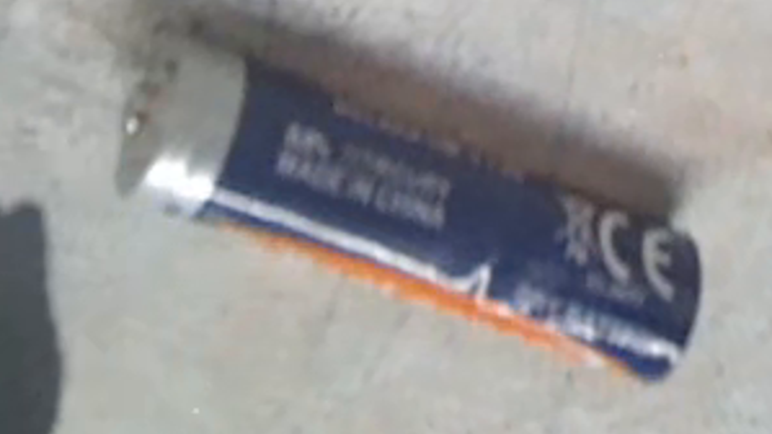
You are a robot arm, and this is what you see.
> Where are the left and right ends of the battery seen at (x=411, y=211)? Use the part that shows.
(x=134, y=95) and (x=693, y=328)
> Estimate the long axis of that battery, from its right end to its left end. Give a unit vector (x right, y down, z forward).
[-0.86, -0.33, -0.38]
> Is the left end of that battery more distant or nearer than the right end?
nearer
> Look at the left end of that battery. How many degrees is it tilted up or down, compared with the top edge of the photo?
up by 23 degrees
